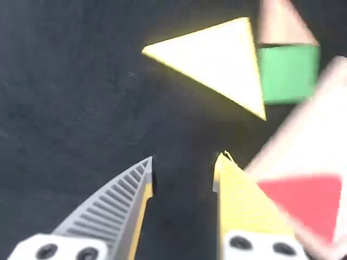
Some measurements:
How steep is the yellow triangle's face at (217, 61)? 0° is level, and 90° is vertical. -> 0°
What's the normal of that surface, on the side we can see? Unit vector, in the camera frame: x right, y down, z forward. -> [0.04, 0.22, -0.97]
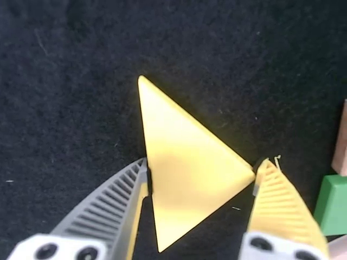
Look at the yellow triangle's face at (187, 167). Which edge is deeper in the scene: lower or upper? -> the lower edge
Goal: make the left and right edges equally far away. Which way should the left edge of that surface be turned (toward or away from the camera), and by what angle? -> 0°
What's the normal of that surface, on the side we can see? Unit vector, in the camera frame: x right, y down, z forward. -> [-0.06, 0.42, -0.90]
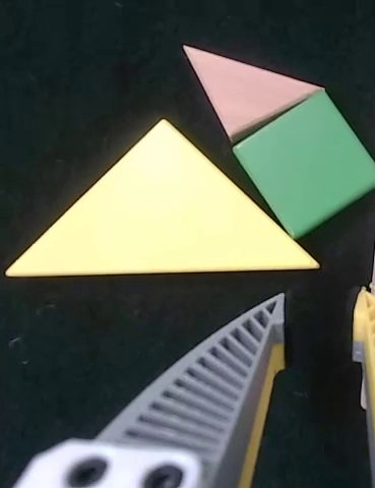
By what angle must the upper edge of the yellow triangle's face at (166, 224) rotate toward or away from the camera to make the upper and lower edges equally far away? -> turn it 11° toward the camera
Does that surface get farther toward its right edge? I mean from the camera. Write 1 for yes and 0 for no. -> 0
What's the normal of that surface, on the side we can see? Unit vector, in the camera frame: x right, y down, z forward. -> [-0.29, -0.14, -0.95]
